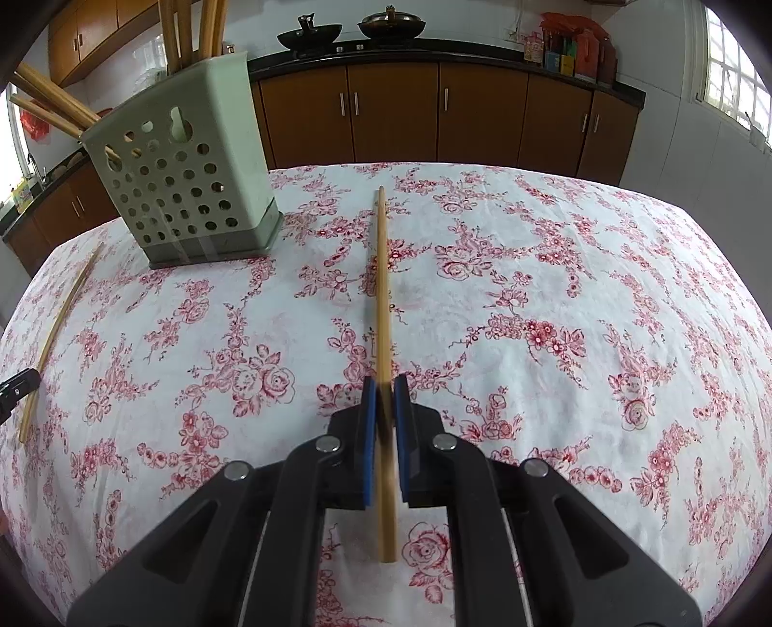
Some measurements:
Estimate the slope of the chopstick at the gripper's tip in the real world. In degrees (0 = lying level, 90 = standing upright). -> 1°
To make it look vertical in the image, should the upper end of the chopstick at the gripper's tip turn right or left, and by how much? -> turn it 1° right
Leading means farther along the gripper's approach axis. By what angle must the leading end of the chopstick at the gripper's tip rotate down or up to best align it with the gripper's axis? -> turn it 36° down
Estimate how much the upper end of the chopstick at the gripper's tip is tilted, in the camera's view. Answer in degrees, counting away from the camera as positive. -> 43
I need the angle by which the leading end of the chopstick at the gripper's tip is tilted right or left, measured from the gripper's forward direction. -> 1° left
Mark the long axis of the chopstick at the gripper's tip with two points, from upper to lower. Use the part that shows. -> column 381, row 186 and column 387, row 562
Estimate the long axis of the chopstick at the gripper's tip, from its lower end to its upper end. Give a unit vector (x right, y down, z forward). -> [-0.02, -0.77, 0.63]
